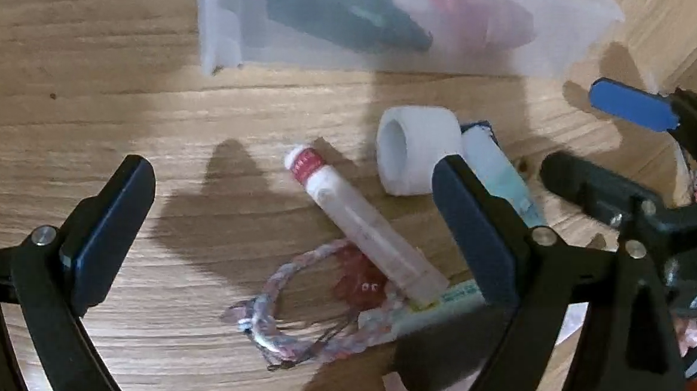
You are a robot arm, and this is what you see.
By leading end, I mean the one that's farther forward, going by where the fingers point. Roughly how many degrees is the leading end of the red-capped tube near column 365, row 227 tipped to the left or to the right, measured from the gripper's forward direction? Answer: 40° to the left
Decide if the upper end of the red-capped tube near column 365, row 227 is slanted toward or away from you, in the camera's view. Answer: away from me
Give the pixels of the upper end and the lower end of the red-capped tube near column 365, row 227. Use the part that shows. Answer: column 291, row 149 and column 440, row 301
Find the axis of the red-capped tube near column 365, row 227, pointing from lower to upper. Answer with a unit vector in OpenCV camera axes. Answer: [-0.67, -0.70, 0.25]
